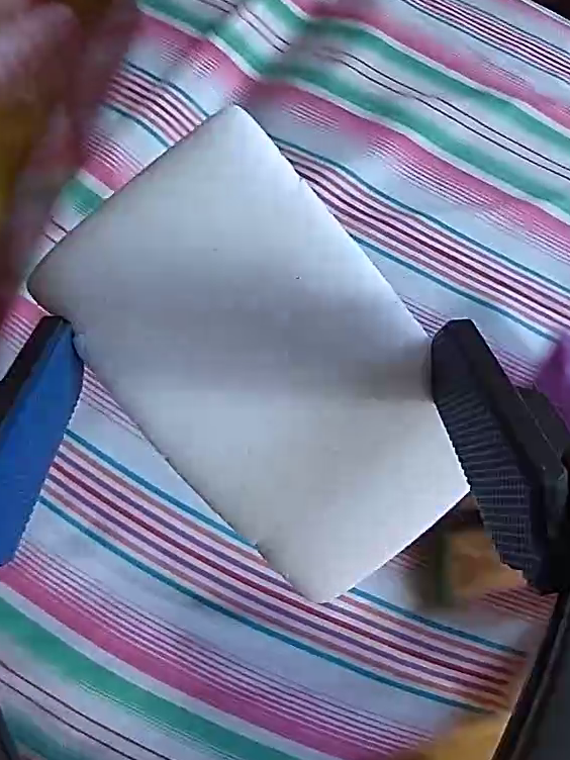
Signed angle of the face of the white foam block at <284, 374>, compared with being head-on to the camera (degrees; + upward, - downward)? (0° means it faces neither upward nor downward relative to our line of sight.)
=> -15
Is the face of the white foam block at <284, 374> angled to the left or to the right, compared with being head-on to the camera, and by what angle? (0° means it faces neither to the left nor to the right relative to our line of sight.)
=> to the right by 7 degrees
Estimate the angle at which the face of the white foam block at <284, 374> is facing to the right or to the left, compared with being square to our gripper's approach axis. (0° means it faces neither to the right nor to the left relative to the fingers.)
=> to the right by 4 degrees
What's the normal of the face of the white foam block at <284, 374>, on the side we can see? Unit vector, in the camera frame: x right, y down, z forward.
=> x=0.11, y=0.26, z=-0.96
